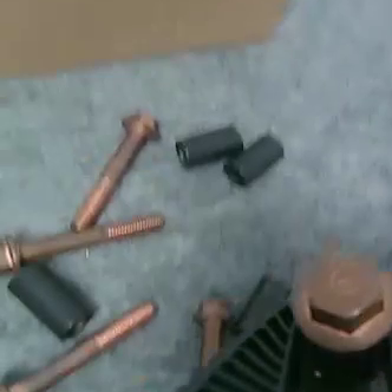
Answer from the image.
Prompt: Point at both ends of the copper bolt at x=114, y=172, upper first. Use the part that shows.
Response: x=149, y=115 and x=77, y=231

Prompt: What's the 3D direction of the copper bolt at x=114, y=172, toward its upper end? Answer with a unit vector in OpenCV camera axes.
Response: (0.40, -0.82, 0.41)

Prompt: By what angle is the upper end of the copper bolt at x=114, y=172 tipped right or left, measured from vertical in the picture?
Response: right by 32°

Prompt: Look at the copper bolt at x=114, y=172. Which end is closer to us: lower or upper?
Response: the lower end

